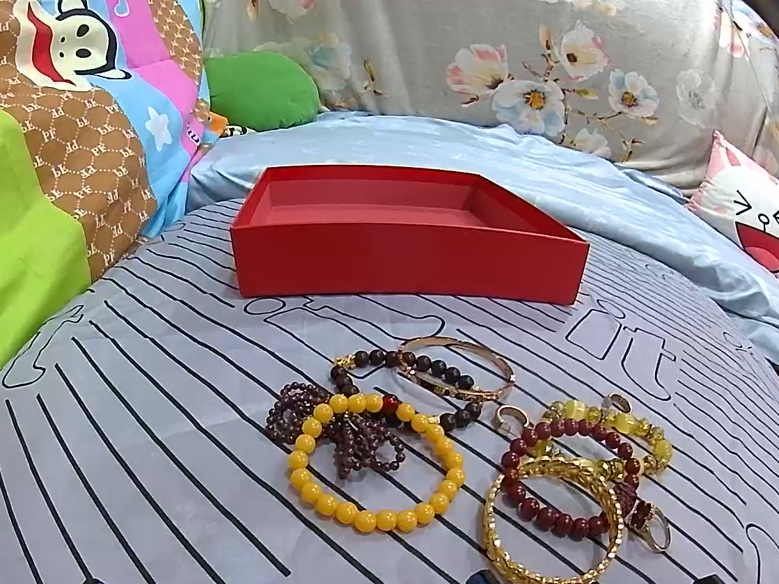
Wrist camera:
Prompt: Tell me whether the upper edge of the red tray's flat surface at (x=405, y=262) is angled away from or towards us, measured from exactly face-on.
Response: Towards

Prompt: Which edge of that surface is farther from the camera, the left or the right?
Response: Right

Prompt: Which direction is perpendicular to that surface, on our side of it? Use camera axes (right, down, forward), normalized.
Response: (0.14, 0.47, -0.87)

